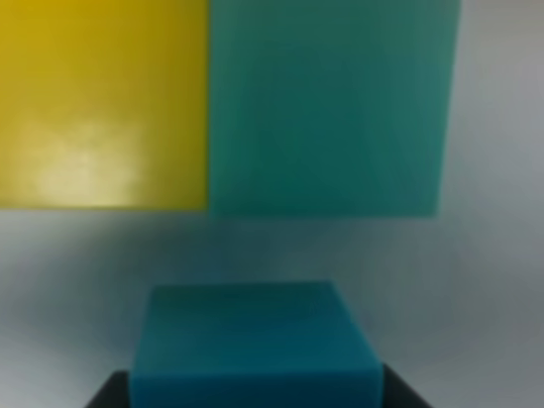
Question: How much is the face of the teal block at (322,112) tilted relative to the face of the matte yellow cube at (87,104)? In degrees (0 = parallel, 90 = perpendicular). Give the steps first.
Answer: Normal (right, down, forward): (0.14, 0.16, -0.98)
Other normal: (0.14, 0.15, -0.98)
Result: 1°

